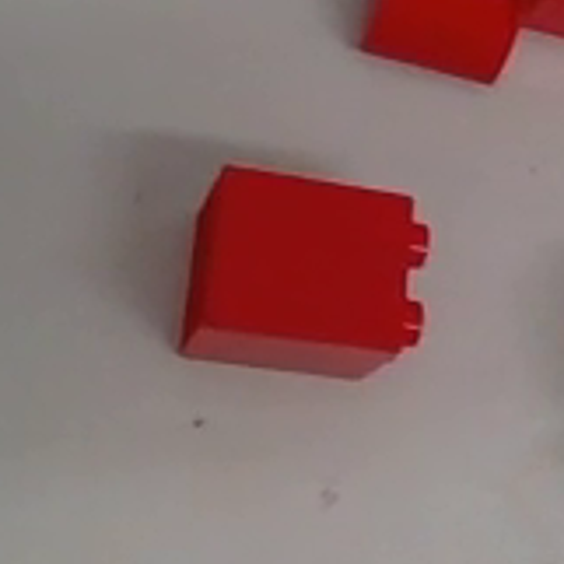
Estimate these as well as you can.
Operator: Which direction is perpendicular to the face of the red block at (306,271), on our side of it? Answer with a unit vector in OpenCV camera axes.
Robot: x=0.19, y=-0.18, z=-0.96
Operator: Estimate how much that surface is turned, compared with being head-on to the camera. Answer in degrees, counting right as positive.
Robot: 12
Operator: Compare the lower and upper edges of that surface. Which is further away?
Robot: Upper
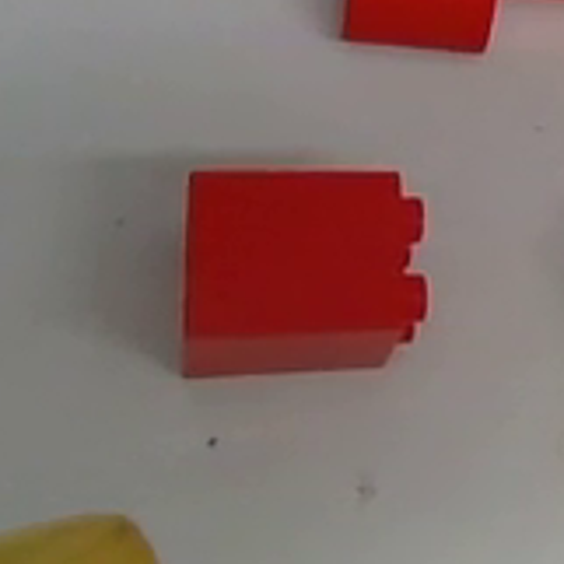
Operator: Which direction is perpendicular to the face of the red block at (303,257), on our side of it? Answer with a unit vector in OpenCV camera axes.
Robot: x=0.06, y=-0.24, z=-0.97
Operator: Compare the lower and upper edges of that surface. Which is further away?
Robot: Upper
